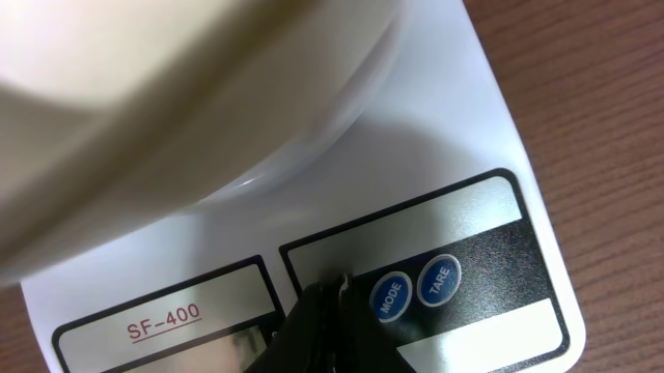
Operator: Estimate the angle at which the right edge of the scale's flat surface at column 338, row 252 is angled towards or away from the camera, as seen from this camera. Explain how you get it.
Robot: Normal (right, down, forward): [-0.05, 0.02, -1.00]
Result: Towards by 2 deg
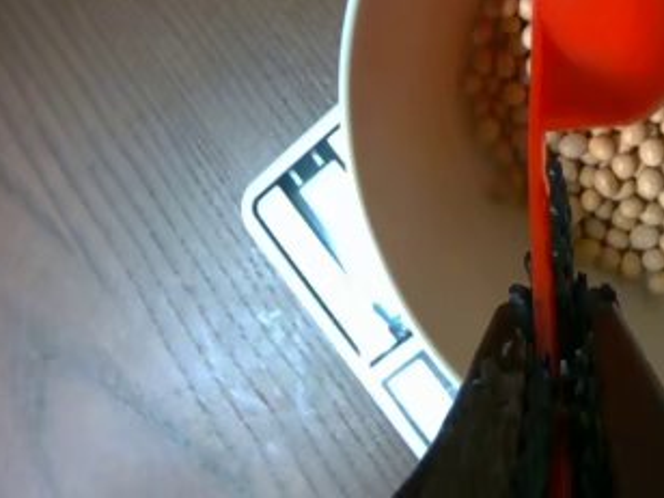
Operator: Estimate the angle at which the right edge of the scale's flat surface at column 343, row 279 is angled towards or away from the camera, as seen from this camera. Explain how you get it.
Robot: Normal (right, down, forward): [-0.46, 0.24, -0.85]
Result: Towards by 28 deg
